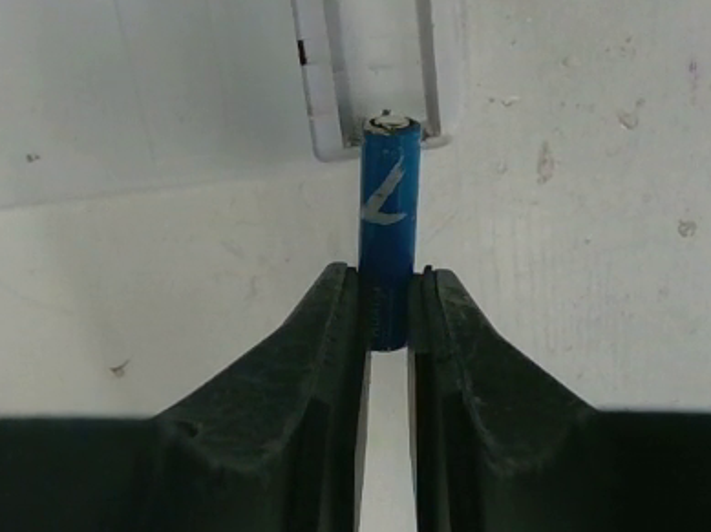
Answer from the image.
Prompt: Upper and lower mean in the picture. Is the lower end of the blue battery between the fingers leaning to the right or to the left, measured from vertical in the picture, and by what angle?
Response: 3° left

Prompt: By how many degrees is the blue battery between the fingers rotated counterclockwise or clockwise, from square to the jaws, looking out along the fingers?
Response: 4° CW

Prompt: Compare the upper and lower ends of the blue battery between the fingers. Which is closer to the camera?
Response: Upper

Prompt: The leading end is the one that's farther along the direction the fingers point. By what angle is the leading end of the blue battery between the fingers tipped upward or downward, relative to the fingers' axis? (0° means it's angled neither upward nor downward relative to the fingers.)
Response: 55° up

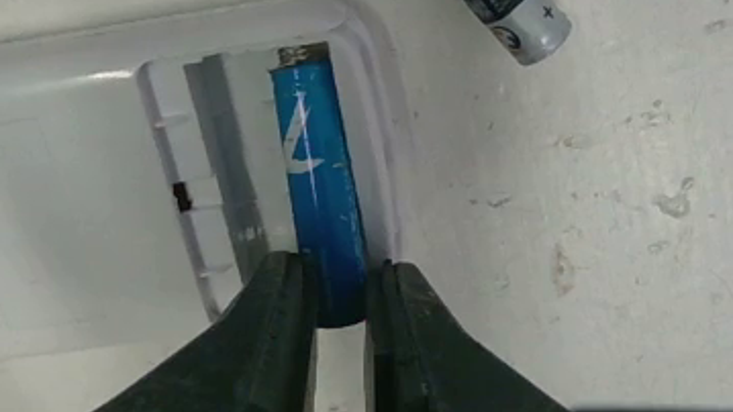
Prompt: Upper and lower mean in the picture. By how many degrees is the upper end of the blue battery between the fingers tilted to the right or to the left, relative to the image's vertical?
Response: 11° left

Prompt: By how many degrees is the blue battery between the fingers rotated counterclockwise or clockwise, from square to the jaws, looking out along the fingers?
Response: 12° CCW

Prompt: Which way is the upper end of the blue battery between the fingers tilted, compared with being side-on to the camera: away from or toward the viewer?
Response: Toward

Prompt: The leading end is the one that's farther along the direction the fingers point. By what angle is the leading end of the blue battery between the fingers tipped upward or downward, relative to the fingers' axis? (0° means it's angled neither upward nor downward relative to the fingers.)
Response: 53° up

